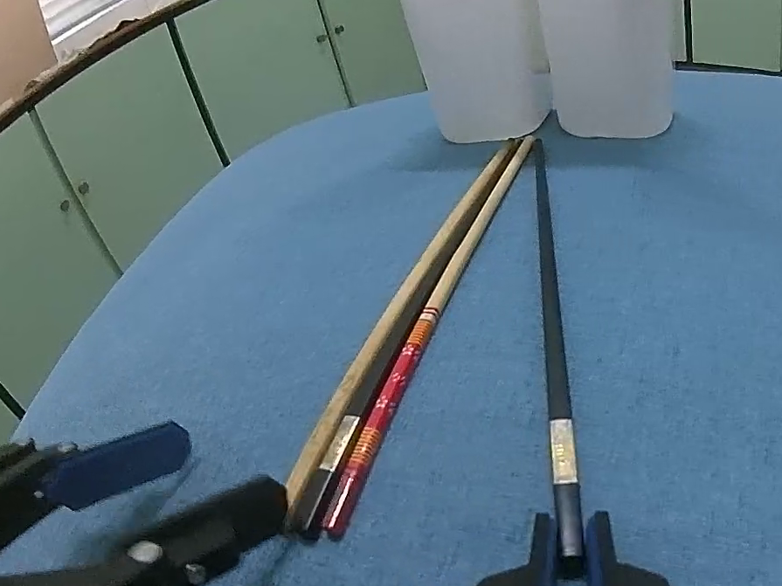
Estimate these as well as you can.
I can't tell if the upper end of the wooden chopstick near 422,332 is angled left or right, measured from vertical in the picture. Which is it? Right.
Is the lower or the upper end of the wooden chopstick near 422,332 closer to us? Lower.
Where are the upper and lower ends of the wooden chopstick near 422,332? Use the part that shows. 532,137 and 329,535
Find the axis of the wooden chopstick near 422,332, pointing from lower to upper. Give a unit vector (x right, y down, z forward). (0.40, -0.66, 0.64)
